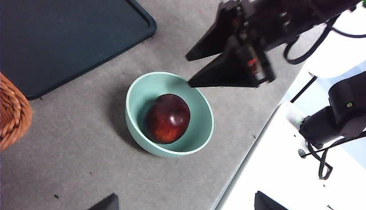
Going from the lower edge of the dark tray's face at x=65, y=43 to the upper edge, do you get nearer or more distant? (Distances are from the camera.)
More distant.
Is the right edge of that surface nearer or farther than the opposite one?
Farther.
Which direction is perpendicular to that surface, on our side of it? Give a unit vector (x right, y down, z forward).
[0.43, -0.52, -0.74]
